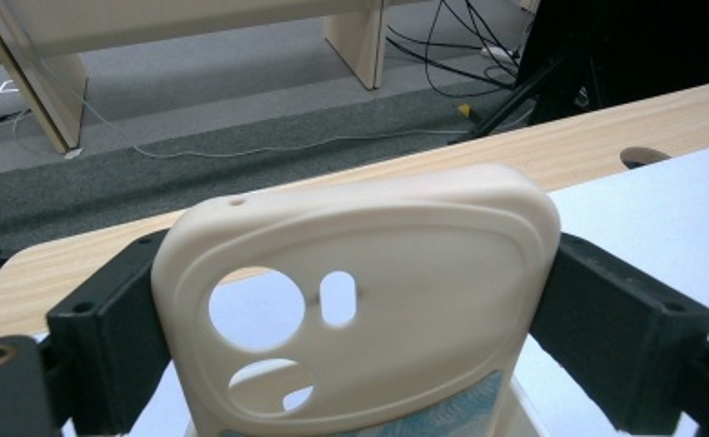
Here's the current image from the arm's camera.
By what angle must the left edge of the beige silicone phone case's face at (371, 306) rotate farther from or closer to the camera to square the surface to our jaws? turn it 7 deg farther from the camera
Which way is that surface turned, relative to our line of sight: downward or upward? down
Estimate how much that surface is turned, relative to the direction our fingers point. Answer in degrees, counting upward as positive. -6
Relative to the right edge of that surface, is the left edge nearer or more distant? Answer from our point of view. nearer
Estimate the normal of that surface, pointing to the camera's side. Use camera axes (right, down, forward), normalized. x=0.20, y=0.40, z=-0.89
